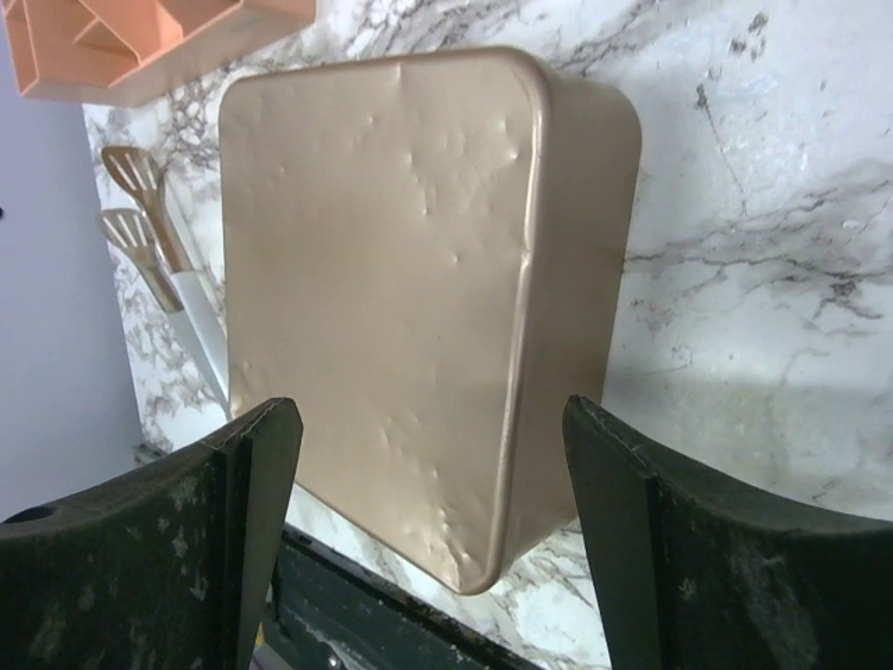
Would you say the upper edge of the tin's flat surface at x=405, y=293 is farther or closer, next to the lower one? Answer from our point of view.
closer
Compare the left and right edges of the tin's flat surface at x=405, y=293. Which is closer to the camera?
right
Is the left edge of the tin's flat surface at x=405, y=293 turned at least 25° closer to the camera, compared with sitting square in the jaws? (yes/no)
no
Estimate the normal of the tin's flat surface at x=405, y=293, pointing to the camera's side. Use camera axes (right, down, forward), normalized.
(-0.67, 0.16, -0.73)
